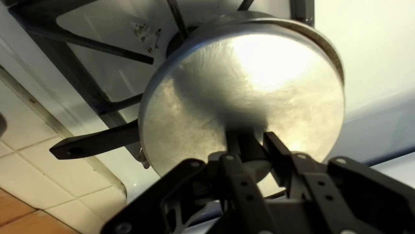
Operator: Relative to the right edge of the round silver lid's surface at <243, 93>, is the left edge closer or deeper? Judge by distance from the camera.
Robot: Closer.
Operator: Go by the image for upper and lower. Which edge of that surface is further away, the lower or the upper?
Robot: The lower edge.
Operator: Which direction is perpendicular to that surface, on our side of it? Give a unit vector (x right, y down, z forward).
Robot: [0.11, 0.50, -0.86]
